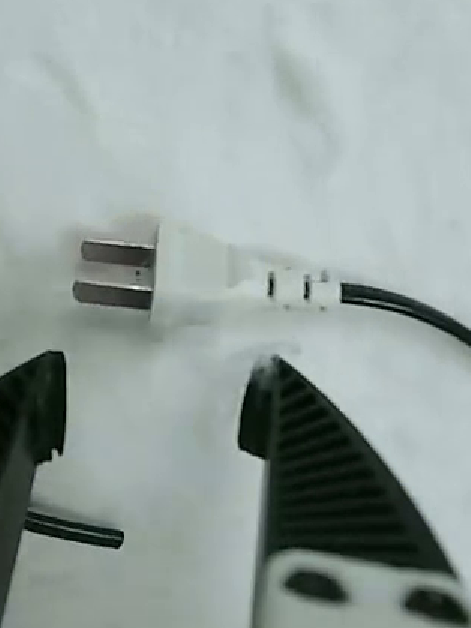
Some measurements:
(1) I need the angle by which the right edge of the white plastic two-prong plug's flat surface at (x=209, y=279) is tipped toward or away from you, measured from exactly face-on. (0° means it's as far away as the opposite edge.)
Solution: 0°
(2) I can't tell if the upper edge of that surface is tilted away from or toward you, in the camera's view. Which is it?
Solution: Toward me
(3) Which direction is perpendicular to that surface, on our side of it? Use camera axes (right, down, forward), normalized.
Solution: x=0.04, y=0.36, z=-0.93
